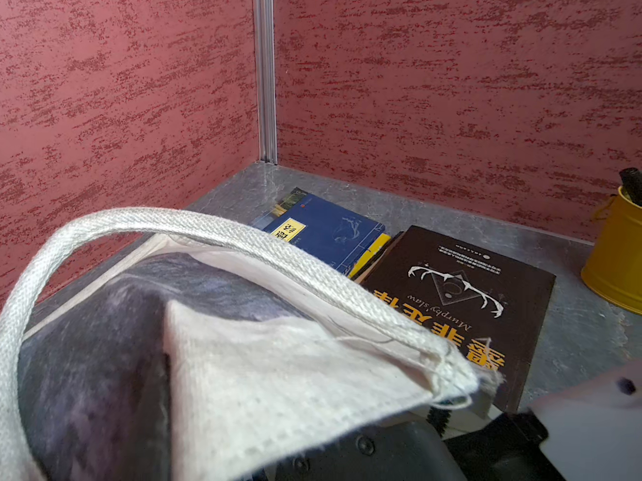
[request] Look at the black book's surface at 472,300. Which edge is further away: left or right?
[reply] The right edge.
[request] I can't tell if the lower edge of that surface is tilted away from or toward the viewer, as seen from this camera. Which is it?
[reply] Toward the viewer.
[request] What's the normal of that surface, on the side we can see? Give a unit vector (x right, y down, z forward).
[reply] (0.13, -0.76, -0.64)
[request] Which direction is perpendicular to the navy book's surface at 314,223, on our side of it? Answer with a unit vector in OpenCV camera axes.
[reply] (0.10, -0.78, -0.62)
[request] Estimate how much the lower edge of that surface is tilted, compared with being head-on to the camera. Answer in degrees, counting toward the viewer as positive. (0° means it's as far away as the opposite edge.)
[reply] 54
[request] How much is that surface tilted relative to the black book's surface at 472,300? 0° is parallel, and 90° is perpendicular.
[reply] 2 deg.
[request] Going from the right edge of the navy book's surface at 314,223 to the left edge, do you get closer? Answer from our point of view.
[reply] Yes.
